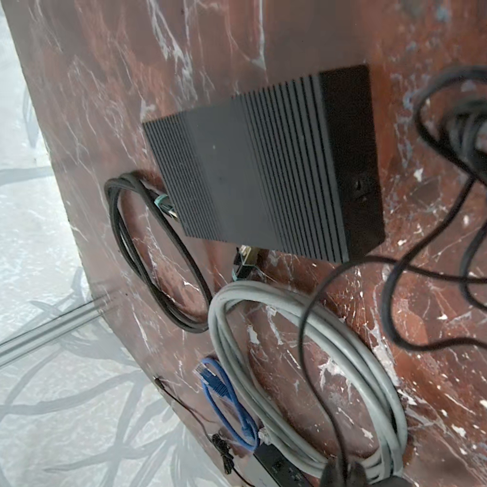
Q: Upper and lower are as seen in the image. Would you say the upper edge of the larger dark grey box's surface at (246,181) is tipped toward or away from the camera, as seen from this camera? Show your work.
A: Normal (right, down, forward): [-0.77, 0.39, -0.50]
Result: toward the camera
